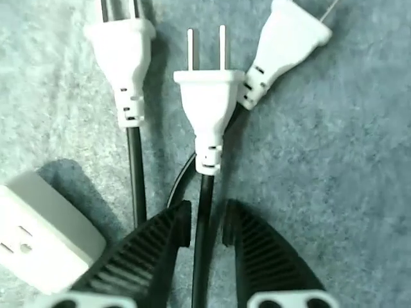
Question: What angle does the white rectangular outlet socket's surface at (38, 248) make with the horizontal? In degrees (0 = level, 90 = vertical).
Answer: 6 degrees

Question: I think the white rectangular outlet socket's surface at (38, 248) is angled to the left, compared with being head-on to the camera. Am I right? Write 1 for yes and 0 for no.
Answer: 1

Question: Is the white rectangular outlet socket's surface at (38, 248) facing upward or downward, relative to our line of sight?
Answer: down

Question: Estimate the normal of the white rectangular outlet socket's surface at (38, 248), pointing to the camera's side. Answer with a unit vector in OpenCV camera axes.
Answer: [-0.07, 0.24, -0.97]

